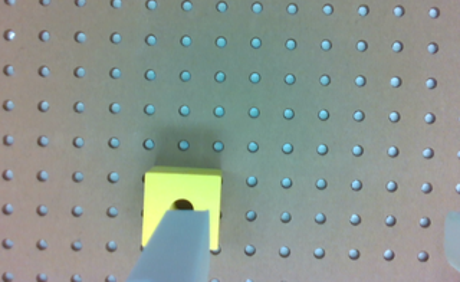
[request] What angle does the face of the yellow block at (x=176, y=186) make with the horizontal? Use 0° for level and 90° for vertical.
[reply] 1 degree
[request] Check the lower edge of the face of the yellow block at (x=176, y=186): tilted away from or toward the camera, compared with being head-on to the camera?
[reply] away
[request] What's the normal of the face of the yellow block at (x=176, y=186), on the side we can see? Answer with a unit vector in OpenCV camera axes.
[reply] (0.00, 0.11, -0.99)
